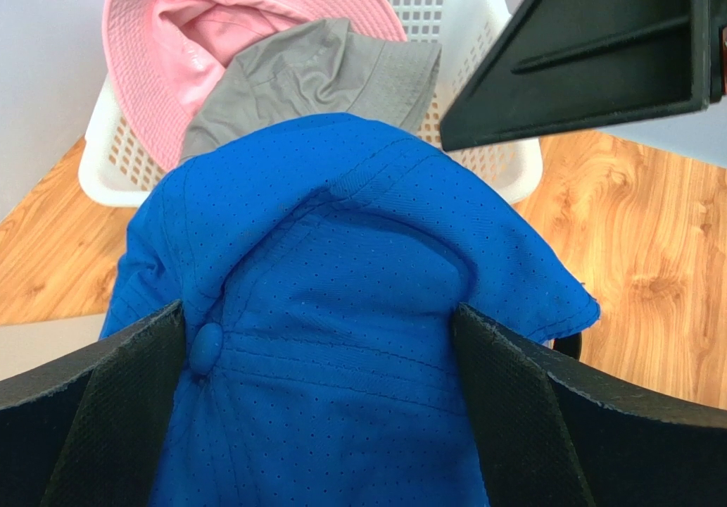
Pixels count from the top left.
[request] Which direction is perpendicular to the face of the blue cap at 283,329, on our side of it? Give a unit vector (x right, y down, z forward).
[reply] (0.02, -0.17, -0.99)
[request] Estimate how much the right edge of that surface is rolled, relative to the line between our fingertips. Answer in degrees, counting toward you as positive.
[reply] 4
